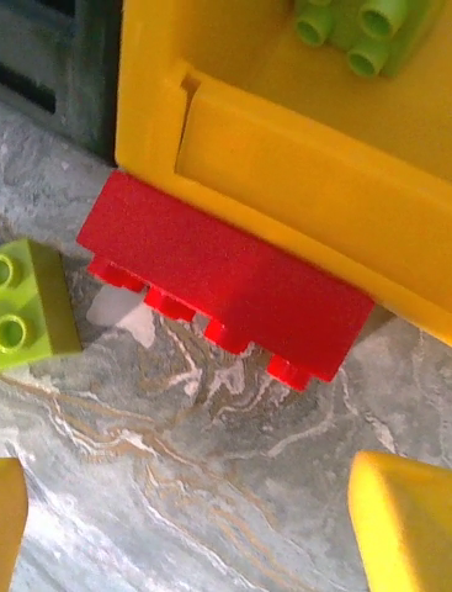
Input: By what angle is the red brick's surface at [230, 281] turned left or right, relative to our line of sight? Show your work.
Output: Normal (right, down, forward): (-0.09, -0.03, -1.00)
Result: 5 degrees left.
